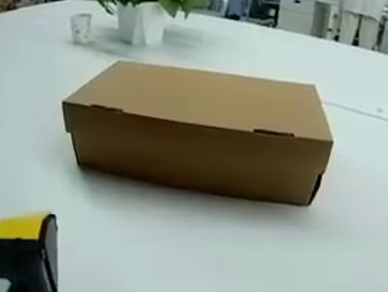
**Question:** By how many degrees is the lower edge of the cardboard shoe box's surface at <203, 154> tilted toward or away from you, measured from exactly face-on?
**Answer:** 37° away.

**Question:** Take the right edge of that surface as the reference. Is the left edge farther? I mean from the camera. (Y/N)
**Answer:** Y

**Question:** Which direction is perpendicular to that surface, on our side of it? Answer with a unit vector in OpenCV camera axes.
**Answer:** (-0.23, 0.57, -0.79)

